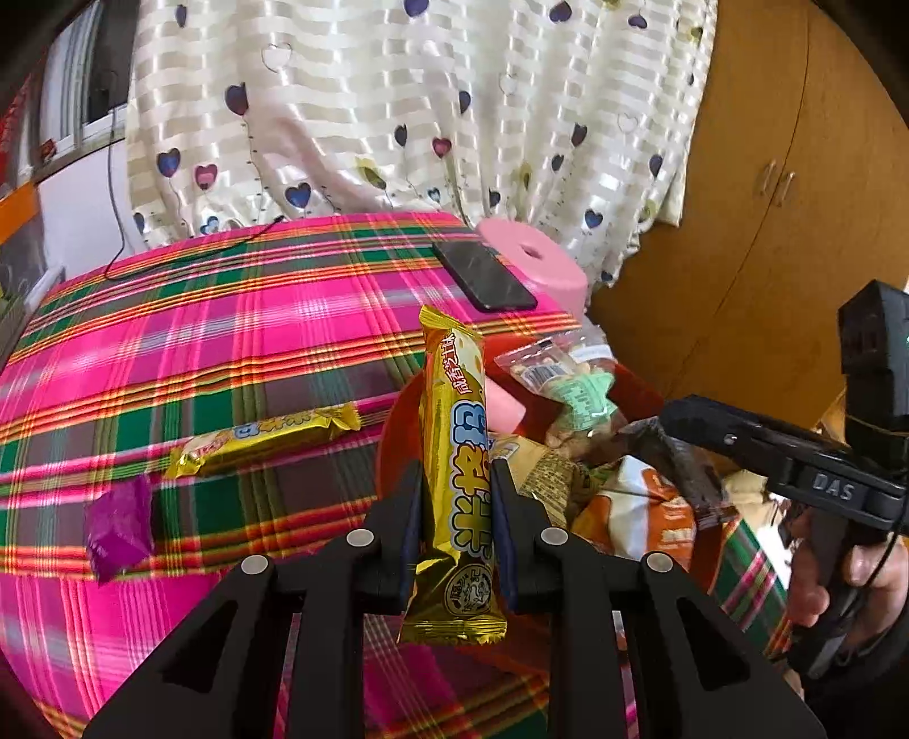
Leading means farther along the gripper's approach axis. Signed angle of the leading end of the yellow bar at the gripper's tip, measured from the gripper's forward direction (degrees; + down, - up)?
-38
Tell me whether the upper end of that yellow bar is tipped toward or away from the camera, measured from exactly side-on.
Away
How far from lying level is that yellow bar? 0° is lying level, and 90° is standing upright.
8°
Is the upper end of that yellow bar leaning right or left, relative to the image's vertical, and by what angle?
Left by 1°
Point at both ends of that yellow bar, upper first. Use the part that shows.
(454, 305) and (458, 644)
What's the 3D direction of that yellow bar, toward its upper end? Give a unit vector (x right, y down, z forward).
[-0.01, -0.78, 0.63]
